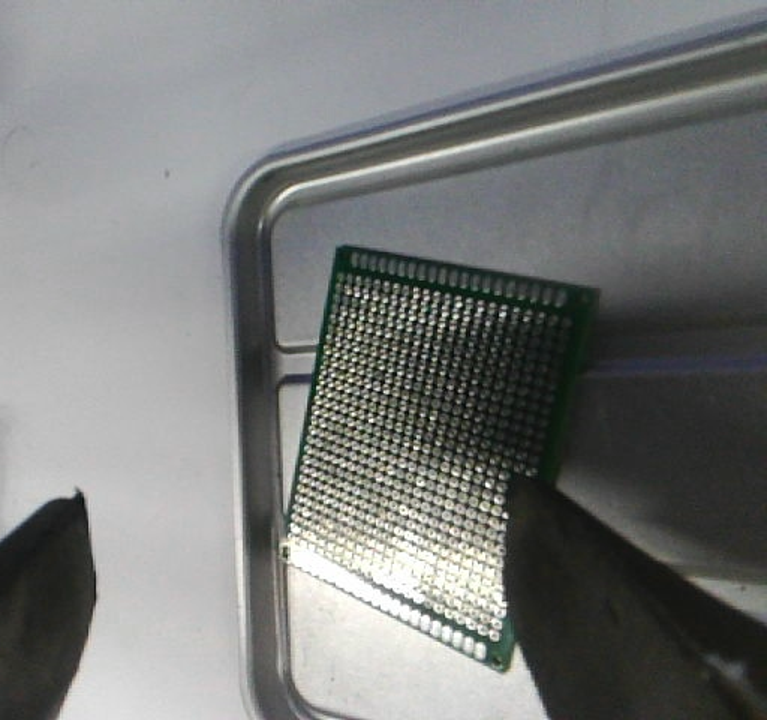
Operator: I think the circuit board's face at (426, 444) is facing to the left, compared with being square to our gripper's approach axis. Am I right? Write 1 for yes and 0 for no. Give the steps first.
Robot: Normal (right, down, forward): (-0.53, 0.02, -0.85)
Fingers: (-0.12, -0.37, 0.92)
Result: 1
